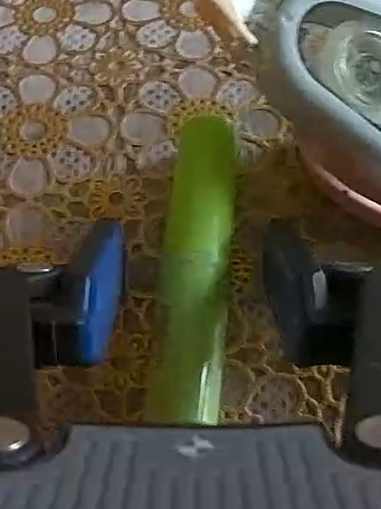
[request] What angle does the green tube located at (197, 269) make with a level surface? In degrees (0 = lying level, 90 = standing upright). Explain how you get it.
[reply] Ends: upper (211, 112); lower (181, 425)
Axis, lower to upper (right, down, forward): x=0.09, y=-0.90, z=0.42
Up: x=0.01, y=-0.38, z=-0.92
Result: 2°.
